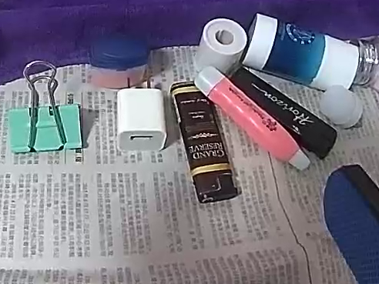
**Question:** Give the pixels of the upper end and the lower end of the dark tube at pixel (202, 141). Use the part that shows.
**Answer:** (184, 80) and (219, 202)

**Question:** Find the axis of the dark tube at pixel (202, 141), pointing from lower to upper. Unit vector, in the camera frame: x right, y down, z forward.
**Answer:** [-0.24, -0.87, 0.44]

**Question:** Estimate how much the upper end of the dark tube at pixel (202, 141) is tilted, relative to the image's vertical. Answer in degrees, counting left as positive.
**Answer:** 16

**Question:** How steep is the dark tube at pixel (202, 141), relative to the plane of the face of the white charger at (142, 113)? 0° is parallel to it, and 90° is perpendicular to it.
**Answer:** 3°

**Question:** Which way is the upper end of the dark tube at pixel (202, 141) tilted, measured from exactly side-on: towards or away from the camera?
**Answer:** away

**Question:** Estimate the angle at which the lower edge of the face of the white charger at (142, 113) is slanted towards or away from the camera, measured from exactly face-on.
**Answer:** 29° towards

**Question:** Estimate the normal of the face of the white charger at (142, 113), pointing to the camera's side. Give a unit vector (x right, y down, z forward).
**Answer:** [0.11, -0.43, -0.90]

